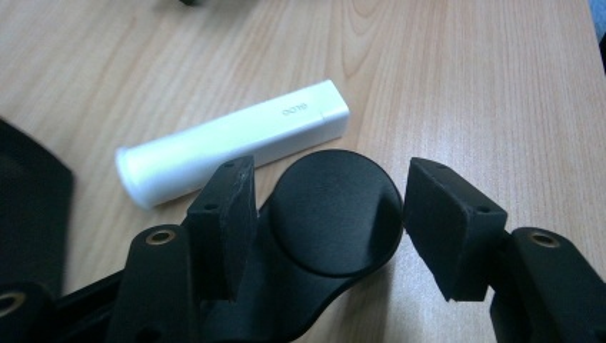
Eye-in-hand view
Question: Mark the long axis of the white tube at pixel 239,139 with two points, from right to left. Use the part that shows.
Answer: 346,102 and 121,181

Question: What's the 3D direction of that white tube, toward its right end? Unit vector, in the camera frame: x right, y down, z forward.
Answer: [0.91, -0.35, 0.20]

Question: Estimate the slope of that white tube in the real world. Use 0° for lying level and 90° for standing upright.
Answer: 3°

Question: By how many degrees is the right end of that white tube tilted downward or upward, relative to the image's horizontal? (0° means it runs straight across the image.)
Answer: up by 19°

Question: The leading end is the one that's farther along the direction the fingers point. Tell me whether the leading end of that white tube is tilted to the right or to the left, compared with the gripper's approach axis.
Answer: right

